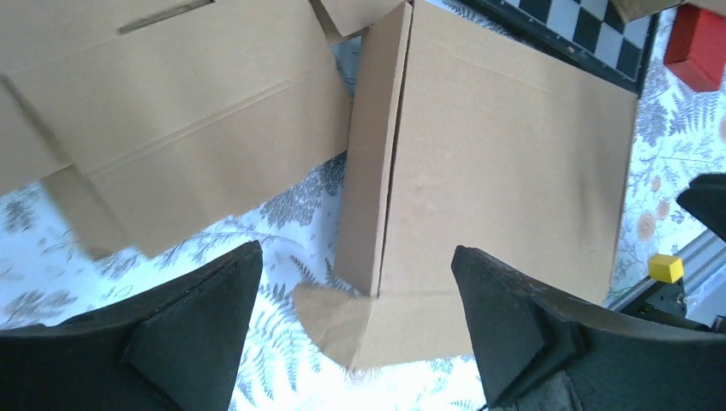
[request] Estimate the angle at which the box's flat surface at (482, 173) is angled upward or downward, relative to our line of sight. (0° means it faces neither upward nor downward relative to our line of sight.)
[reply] 2 deg downward
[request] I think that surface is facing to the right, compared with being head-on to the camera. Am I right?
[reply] Yes
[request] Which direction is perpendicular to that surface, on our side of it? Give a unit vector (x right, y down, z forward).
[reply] (0.45, 0.09, -0.89)
